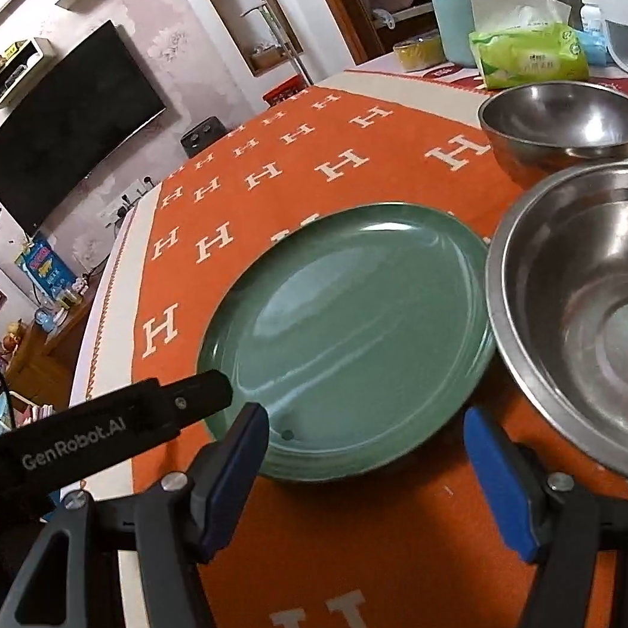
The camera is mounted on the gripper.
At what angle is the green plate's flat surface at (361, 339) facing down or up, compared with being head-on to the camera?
34° up
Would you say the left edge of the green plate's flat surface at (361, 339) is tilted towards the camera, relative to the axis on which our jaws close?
no
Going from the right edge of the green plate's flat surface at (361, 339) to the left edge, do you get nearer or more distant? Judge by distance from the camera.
more distant
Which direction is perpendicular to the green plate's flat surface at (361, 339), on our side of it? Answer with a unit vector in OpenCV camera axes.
(-0.47, -0.57, -0.67)
